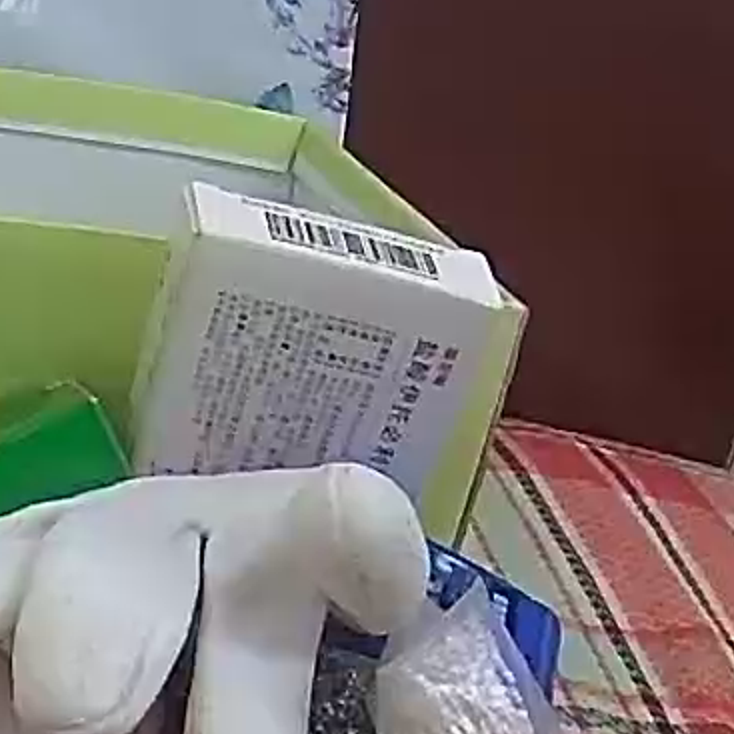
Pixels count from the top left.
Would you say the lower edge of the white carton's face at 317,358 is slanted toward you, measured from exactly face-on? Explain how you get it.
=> Normal (right, down, forward): x=0.20, y=0.60, z=-0.78
Result: nope
